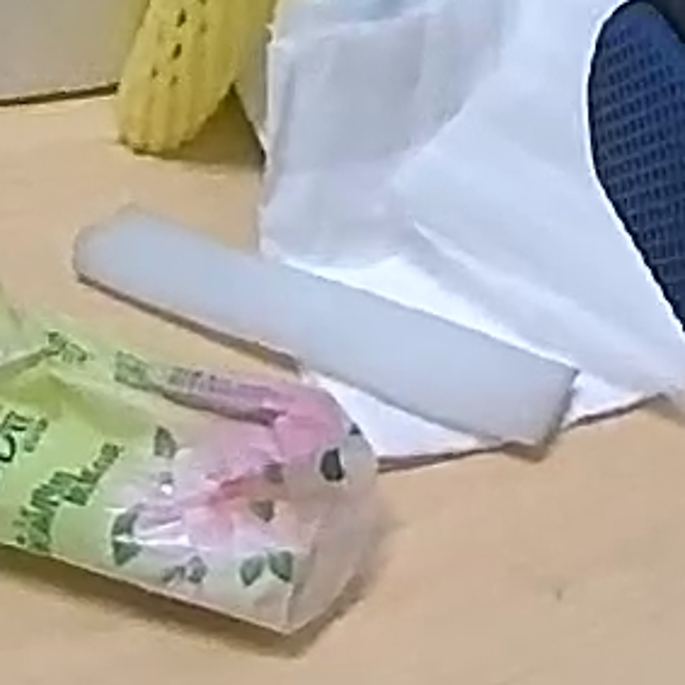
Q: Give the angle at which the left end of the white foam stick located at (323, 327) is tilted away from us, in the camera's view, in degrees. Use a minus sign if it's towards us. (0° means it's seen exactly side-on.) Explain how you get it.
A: Ends: left (84, 229); right (566, 413)
Axis, right to left (right, down, forward): x=-0.90, y=-0.38, z=0.21
Result: 13
